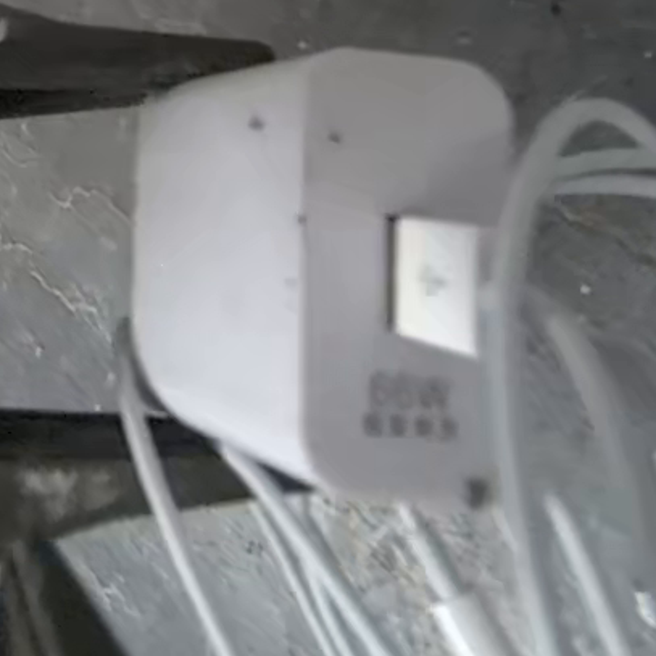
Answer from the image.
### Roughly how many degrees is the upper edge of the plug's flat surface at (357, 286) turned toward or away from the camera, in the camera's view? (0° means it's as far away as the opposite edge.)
toward the camera by 2 degrees

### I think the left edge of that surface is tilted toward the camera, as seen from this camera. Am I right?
yes

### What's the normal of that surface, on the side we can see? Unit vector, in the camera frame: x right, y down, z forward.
[0.53, 0.06, -0.85]

